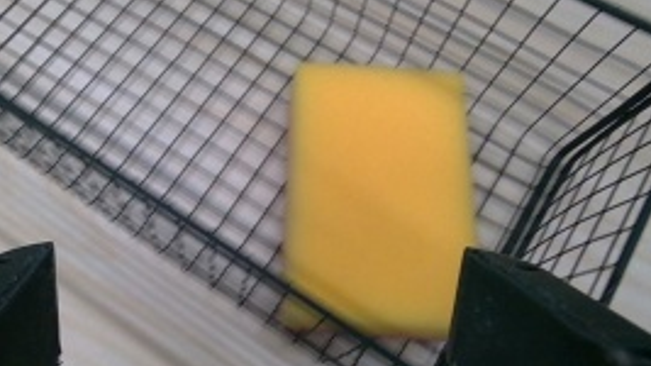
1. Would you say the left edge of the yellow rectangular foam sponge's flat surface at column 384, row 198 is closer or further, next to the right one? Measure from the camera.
Closer.
